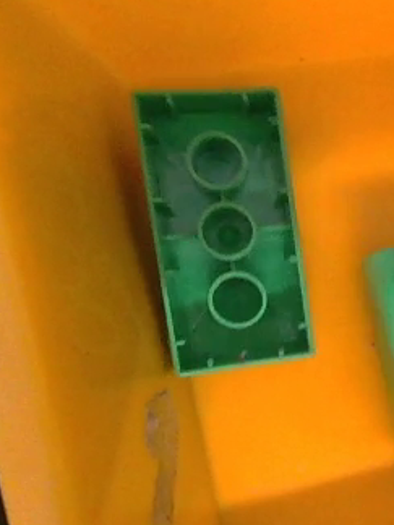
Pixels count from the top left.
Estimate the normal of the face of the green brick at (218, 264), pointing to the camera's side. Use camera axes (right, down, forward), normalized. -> [-0.18, 0.01, -0.98]
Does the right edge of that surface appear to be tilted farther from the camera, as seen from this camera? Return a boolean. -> false
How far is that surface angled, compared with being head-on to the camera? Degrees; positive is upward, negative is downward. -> 0
